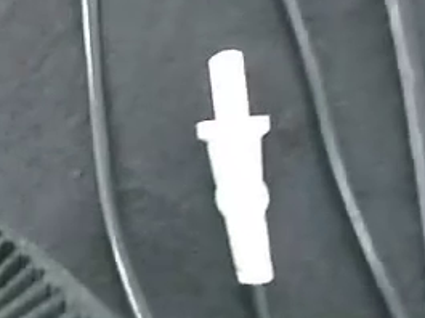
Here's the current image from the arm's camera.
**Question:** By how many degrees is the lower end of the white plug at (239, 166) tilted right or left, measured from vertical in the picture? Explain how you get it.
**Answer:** Ends: lower (256, 285); upper (223, 51)
Result: 8° right.

